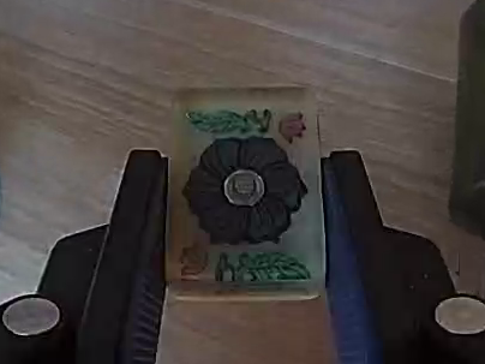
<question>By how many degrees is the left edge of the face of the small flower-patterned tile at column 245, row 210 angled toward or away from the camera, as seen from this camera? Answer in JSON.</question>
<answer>{"direction": "away", "degrees": 6}</answer>
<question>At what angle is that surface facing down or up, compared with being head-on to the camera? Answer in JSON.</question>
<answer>{"direction": "up", "degrees": 14}</answer>
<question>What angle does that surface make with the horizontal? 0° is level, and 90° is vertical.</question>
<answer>7 degrees</answer>
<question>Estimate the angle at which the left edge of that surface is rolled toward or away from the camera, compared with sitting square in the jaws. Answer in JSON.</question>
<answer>{"direction": "away", "degrees": 7}</answer>
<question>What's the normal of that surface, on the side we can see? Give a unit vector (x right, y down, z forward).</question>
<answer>(-0.10, -0.29, -0.95)</answer>
